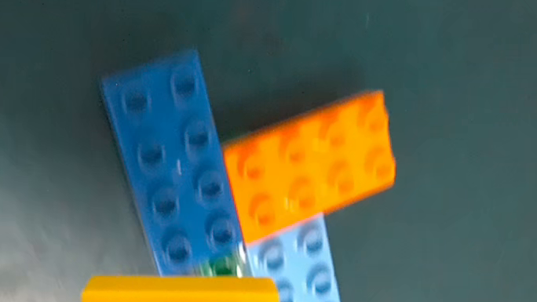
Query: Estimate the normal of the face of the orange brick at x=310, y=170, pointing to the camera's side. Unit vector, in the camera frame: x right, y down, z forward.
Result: (0.41, 0.08, -0.91)
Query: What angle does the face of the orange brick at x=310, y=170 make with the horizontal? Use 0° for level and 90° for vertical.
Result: 1°.
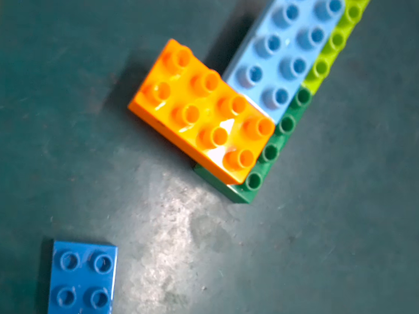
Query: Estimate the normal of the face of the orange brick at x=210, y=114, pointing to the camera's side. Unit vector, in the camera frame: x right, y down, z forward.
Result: (0.55, -0.15, -0.82)
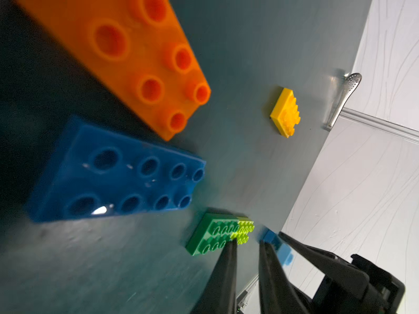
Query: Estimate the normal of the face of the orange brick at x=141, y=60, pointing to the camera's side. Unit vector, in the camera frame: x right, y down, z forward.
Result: (0.65, 0.45, -0.61)
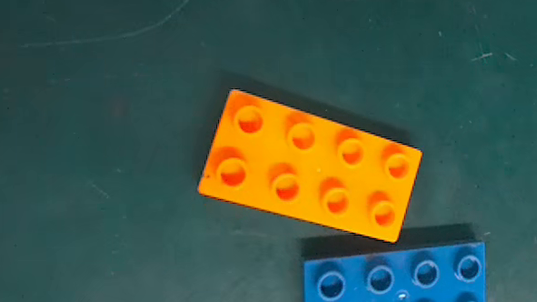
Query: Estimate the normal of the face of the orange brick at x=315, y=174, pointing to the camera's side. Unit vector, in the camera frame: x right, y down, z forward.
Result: (0.01, 0.01, -1.00)
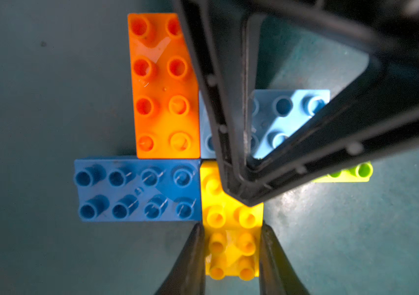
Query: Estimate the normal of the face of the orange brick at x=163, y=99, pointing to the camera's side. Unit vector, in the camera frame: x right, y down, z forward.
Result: (-0.16, 0.14, -0.98)
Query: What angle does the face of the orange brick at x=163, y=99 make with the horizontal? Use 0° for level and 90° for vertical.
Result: 2°.
